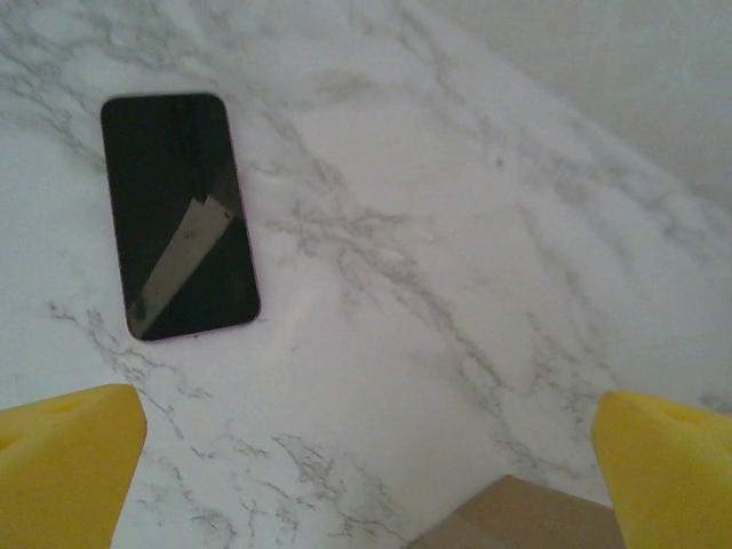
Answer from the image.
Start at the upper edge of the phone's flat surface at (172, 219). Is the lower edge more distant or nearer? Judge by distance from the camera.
nearer
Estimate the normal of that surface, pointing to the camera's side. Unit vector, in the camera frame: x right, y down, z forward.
[0.26, -0.22, -0.94]
